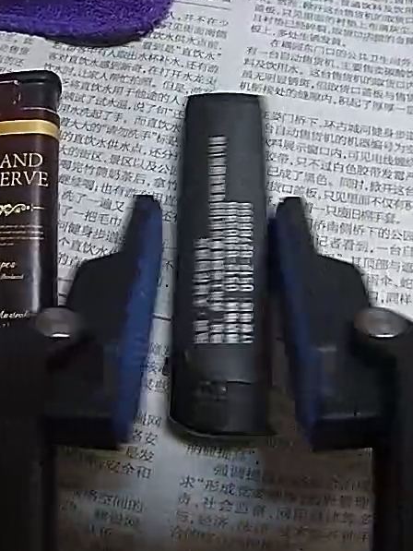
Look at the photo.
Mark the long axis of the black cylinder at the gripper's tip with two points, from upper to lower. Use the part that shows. x=225, y=92 and x=215, y=439
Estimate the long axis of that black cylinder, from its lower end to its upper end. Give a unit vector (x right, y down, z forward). (0.04, -0.97, 0.22)
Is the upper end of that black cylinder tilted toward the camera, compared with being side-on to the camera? No
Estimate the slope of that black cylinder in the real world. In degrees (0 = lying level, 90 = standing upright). 2 degrees
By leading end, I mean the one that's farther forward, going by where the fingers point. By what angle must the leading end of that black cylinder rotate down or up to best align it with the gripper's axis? Turn it down by 42 degrees
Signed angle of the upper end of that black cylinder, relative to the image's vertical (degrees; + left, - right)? -2
